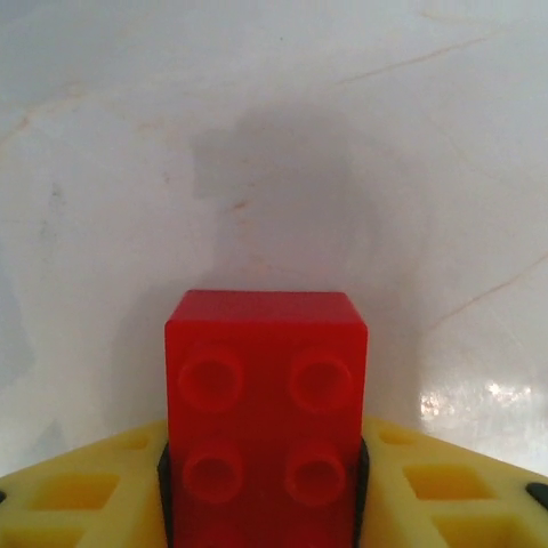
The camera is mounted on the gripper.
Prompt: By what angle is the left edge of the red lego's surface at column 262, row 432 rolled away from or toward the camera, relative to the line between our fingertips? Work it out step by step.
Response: Normal (right, down, forward): x=0.05, y=0.19, z=-0.98
Line between the fingertips: x=1.00, y=-0.02, z=0.02
Result: Toward the camera by 2°.

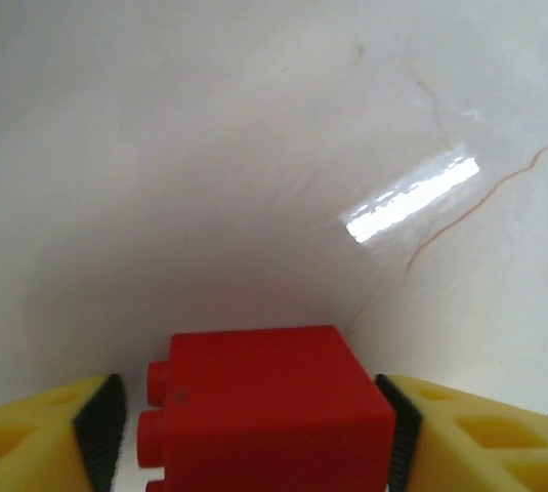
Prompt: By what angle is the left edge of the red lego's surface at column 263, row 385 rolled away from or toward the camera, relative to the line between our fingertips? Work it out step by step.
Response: Normal (right, down, forward): x=0.04, y=-0.95, z=-0.30
Line between the fingertips: x=1.00, y=-0.02, z=0.07
Result: Toward the camera by 2°.

